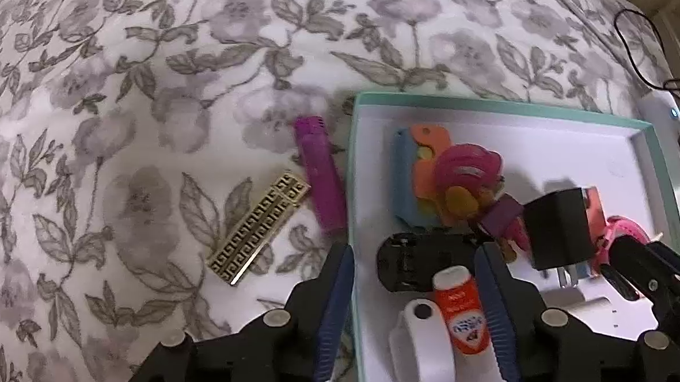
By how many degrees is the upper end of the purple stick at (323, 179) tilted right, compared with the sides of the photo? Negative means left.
-15
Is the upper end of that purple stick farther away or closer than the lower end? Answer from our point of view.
Farther away
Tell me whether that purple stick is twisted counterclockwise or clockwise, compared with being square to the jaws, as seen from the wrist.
Counterclockwise
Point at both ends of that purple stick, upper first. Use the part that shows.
(307, 114) and (341, 244)
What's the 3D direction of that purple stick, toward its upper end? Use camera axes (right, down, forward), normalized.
[-0.26, -0.93, 0.24]
